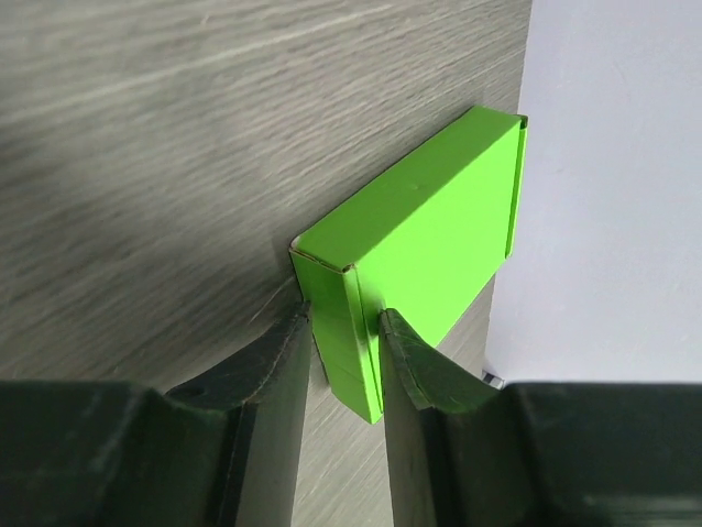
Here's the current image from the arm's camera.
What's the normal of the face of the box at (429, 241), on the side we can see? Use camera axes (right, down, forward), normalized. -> (0.76, 0.31, -0.57)
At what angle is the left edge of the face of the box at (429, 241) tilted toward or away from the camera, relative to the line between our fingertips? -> 49° toward.
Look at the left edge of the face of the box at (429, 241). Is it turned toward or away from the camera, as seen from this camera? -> Toward.
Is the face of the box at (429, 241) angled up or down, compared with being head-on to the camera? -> Down.
